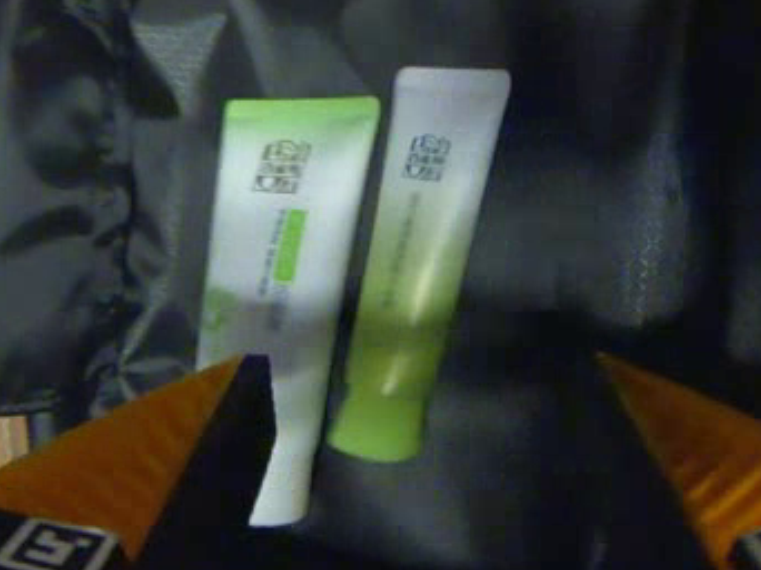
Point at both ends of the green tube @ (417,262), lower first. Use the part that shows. (367,459) and (462,63)
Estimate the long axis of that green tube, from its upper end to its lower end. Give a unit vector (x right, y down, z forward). x=-0.20, y=0.95, z=0.23
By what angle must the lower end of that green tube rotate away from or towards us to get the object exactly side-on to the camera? turn it towards us by 12 degrees
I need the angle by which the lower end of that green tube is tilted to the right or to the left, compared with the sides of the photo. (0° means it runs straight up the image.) left by 13 degrees
